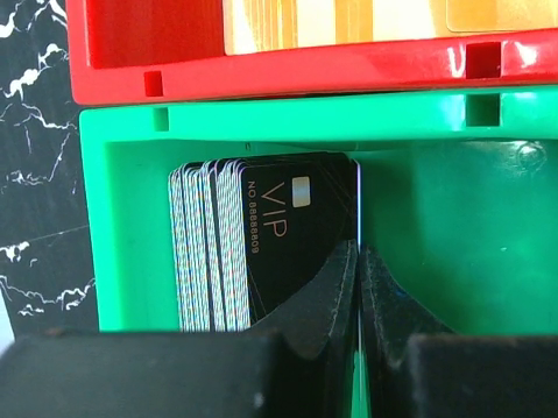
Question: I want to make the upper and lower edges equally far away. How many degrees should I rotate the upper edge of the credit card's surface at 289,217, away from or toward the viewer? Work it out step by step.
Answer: Normal (right, down, forward): x=0.59, y=0.08, z=-0.80
Result: turn it 7° away from the viewer

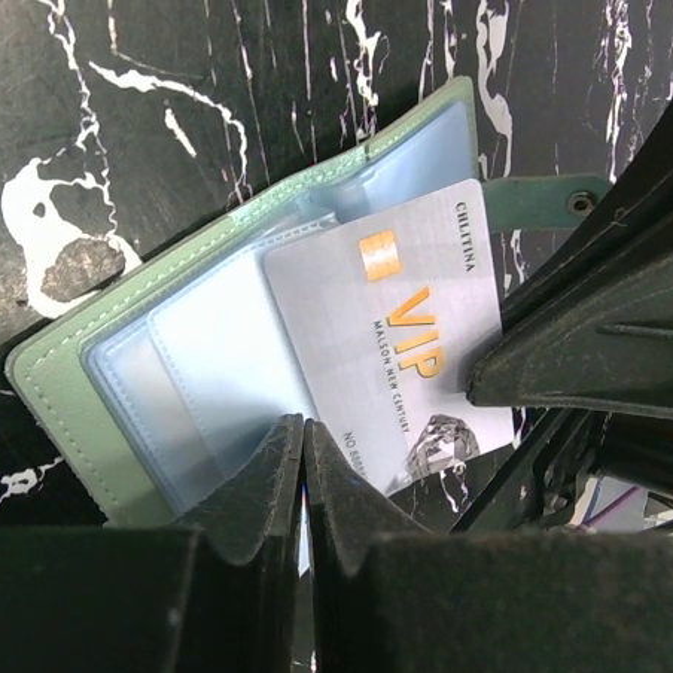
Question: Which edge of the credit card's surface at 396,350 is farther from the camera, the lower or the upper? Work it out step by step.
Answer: Normal (right, down, forward): x=0.27, y=0.41, z=-0.87
Result: lower

